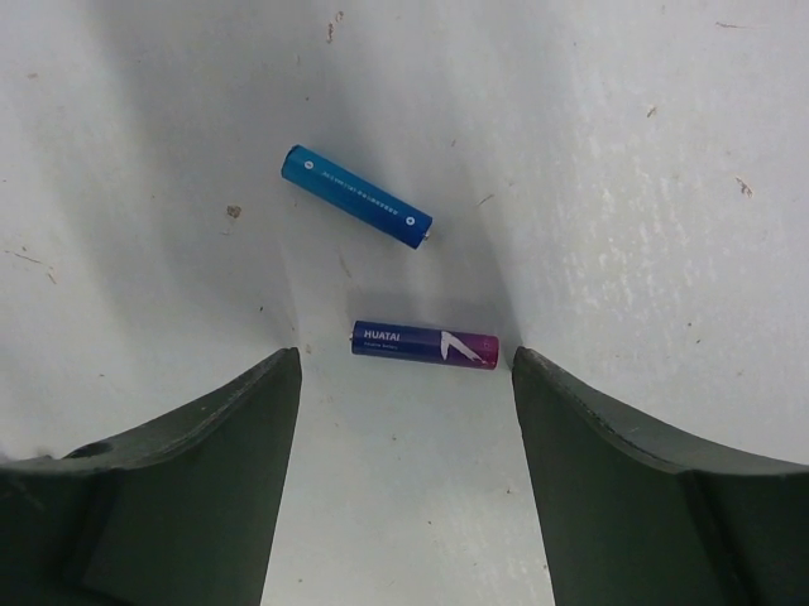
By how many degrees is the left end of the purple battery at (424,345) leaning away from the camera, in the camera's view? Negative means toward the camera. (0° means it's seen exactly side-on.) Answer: 0
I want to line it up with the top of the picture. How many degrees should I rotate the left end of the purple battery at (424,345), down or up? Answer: turn it down by 6°
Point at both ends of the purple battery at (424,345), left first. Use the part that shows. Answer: (351,338) and (498,353)
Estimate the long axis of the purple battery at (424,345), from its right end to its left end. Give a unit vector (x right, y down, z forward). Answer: [-0.99, -0.10, 0.04]
